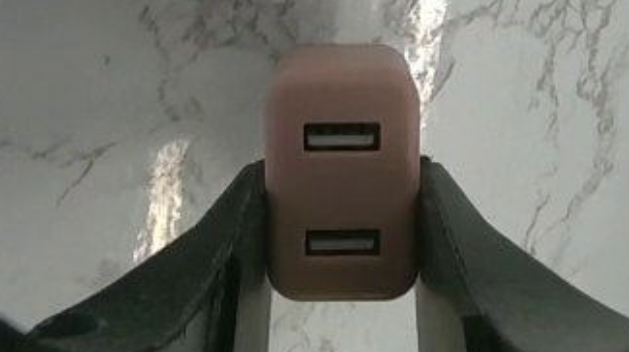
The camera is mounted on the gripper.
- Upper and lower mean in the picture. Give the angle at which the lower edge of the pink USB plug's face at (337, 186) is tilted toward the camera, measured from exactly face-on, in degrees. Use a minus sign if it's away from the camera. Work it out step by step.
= Normal (right, down, forward): [-0.07, 0.12, -0.99]
Result: -8
